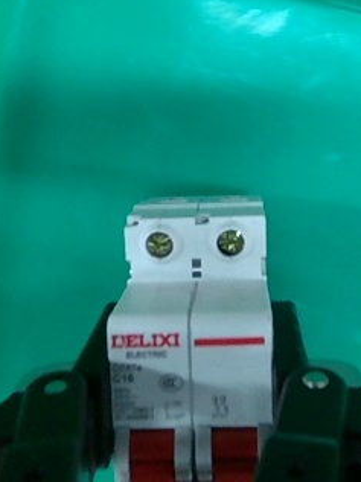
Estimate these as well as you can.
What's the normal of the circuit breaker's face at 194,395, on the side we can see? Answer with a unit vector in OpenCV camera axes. [-0.08, 0.15, -0.99]
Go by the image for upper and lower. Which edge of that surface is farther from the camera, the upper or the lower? Lower.
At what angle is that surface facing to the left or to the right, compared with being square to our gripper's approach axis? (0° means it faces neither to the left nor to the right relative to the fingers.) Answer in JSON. {"direction": "right", "degrees": 1}
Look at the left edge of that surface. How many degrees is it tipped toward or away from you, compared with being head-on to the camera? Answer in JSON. {"direction": "away", "degrees": 3}
